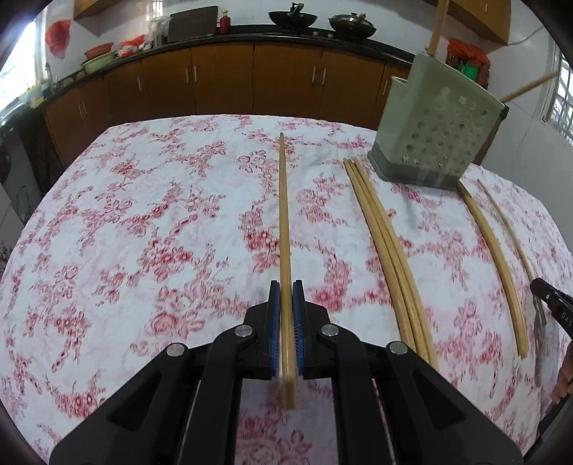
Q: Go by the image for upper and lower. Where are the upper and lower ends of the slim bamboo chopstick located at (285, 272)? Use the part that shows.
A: (281, 132) and (290, 409)
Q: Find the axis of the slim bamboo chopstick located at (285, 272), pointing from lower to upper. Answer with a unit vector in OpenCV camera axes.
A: (-0.03, -0.75, 0.66)
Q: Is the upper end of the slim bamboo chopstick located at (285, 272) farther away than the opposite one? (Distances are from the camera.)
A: Yes
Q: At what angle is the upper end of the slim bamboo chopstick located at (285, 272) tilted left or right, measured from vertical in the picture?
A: Left by 2 deg
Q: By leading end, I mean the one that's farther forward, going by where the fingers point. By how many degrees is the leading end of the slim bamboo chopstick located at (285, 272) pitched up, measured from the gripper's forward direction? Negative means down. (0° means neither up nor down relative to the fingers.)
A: 33
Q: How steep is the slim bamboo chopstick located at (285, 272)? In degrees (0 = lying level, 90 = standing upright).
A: 3 deg
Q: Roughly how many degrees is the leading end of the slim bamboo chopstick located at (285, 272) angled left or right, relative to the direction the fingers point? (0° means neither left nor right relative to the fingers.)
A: Left by 2 deg
